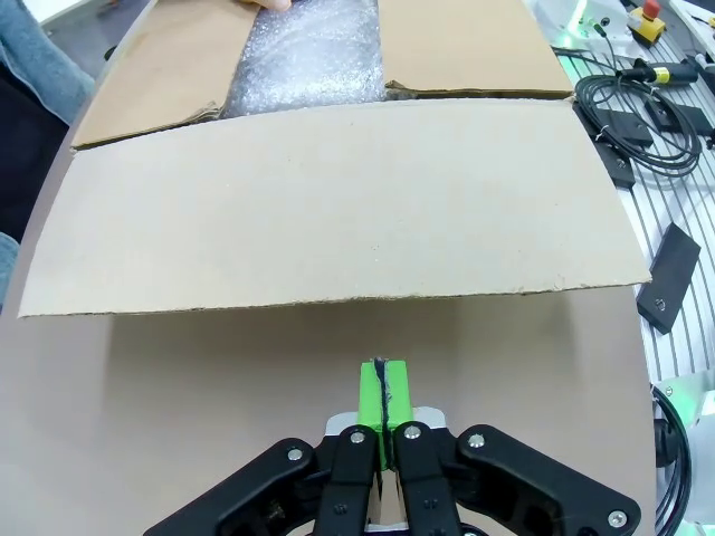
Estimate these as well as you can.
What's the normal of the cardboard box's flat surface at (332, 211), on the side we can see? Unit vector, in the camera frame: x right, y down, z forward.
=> (-0.07, -0.51, -0.86)
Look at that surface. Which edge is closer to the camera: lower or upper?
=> lower
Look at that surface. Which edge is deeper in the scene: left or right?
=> left
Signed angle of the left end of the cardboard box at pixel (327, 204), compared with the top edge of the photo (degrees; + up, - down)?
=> -6
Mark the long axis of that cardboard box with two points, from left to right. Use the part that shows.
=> (10, 256) and (649, 189)
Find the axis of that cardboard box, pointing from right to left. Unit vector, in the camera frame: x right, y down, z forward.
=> (-1.00, 0.09, 0.03)
